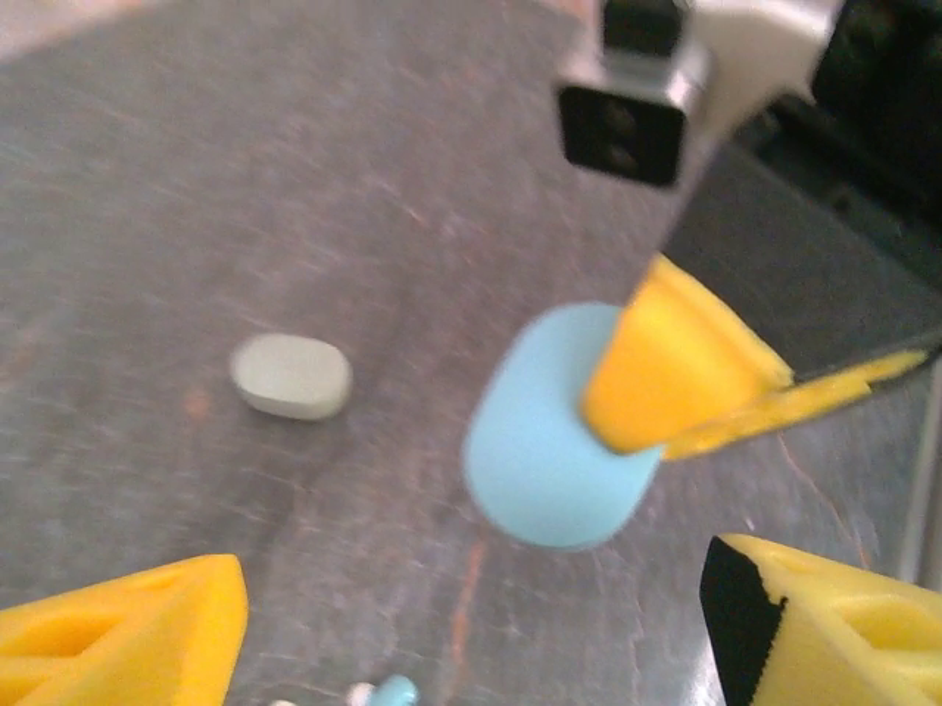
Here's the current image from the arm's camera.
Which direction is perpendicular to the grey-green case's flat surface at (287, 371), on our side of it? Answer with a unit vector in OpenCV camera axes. (0.15, -0.55, -0.82)
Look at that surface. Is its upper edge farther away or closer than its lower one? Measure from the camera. farther away
